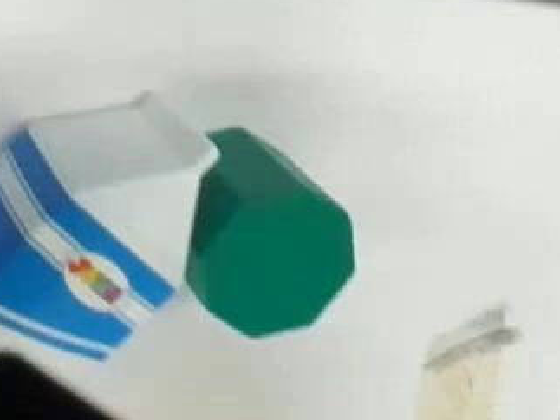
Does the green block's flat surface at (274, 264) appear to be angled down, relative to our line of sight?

Yes.

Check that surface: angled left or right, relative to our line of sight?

Right.

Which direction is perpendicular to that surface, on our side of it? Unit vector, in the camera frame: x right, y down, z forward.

x=0.38, y=0.41, z=-0.83

